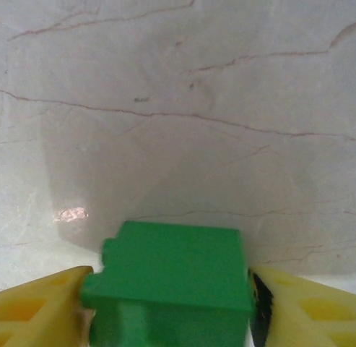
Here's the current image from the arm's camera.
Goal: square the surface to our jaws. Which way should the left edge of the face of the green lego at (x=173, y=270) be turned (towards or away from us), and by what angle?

0°.

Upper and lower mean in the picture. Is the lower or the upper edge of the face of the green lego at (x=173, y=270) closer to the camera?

Lower.

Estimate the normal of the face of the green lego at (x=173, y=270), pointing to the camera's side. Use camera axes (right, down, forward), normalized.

x=0.00, y=-0.89, z=-0.45

